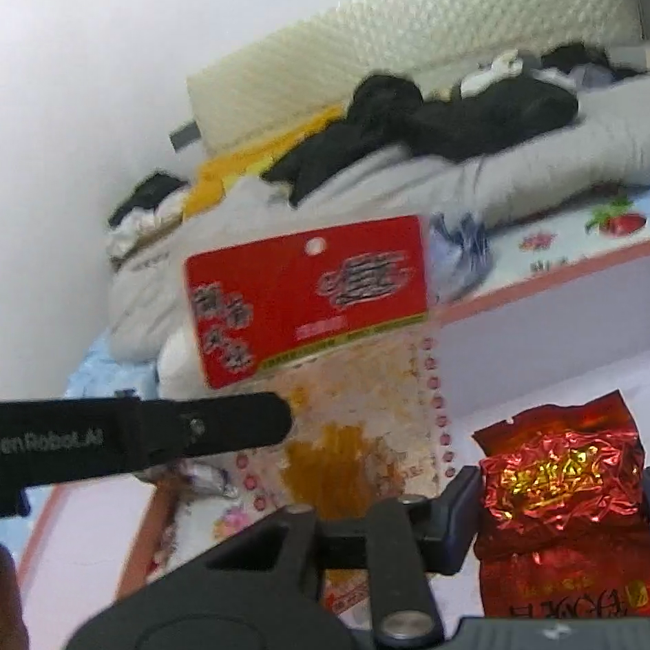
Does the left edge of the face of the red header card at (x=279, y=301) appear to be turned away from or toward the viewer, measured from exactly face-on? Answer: Toward.
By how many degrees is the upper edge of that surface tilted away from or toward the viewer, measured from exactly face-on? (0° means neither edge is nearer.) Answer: 0°.
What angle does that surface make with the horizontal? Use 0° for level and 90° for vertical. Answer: 75°.
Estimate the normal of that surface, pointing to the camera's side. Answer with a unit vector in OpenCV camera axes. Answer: x=0.32, y=0.03, z=-0.95
